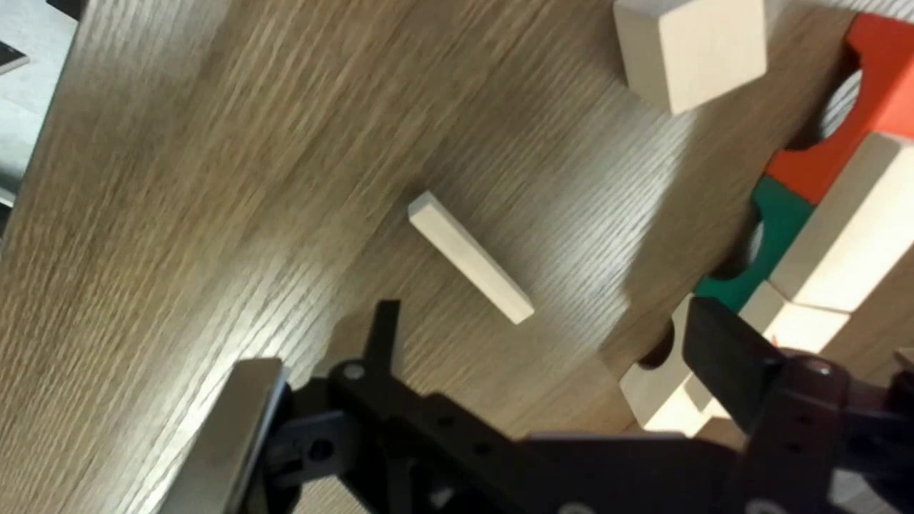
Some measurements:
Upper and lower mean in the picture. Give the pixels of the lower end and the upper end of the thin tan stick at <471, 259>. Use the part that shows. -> <528, 318> and <414, 200>
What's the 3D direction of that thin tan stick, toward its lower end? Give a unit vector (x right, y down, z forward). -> x=0.61, y=0.62, z=0.50
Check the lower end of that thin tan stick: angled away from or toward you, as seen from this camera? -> Away from me.
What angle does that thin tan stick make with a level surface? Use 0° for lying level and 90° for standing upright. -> 1°.
